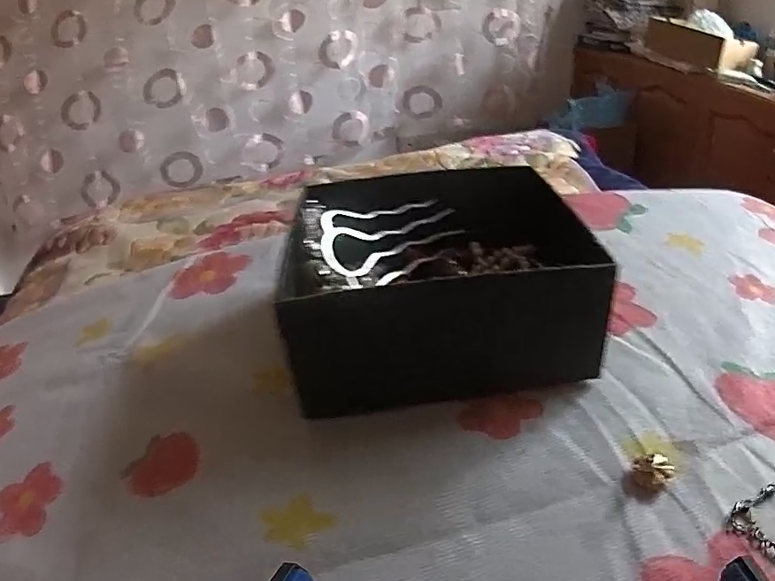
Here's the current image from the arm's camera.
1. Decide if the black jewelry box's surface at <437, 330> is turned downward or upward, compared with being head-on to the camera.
Down.
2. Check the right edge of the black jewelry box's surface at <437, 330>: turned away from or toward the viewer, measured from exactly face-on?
Away.
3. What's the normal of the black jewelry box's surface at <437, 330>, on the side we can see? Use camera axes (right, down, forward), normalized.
(0.07, 0.51, -0.86)
